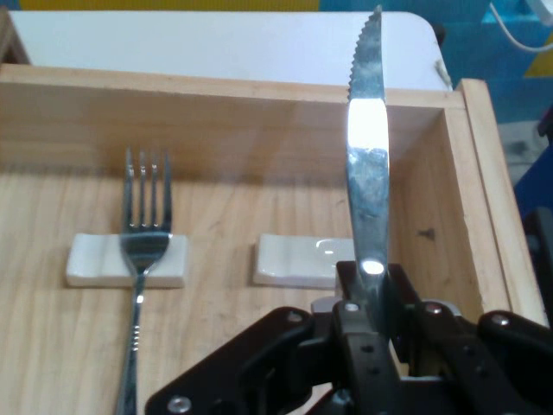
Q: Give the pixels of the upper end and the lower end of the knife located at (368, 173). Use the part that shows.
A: (365, 7) and (373, 332)
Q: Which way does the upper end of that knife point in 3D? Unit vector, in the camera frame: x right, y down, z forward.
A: x=0.02, y=-0.97, z=0.24
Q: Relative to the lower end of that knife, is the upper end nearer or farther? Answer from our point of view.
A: Farther
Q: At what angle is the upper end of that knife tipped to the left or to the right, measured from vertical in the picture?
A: To the left by 1 degree
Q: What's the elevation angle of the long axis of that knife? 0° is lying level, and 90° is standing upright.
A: 17 degrees
